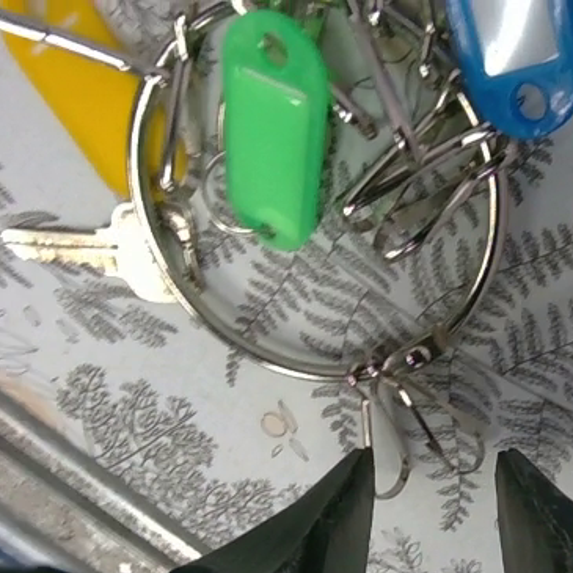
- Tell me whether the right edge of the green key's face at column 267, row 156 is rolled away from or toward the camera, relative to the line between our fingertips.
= Toward
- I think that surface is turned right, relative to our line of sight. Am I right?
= No
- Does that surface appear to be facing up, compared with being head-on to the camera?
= No
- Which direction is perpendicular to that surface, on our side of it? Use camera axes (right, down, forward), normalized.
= x=-0.53, y=0.51, z=-0.68
